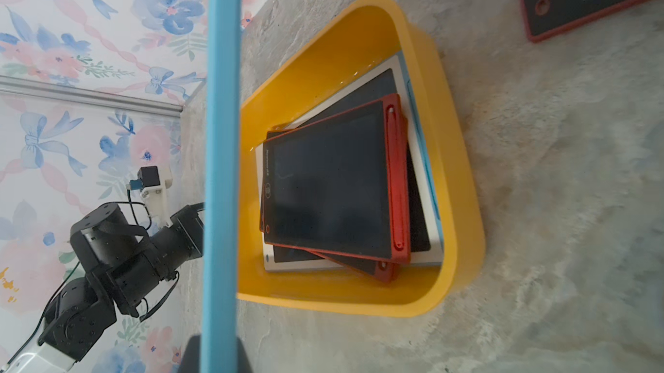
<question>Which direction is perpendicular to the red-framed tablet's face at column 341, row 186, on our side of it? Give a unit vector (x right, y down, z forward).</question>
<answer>[-0.72, -0.02, -0.70]</answer>
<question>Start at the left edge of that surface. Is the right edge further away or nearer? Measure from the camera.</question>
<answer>nearer</answer>
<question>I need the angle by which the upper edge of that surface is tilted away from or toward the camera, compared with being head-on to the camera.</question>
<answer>1° away</answer>
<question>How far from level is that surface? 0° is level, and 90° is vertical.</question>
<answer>2°</answer>
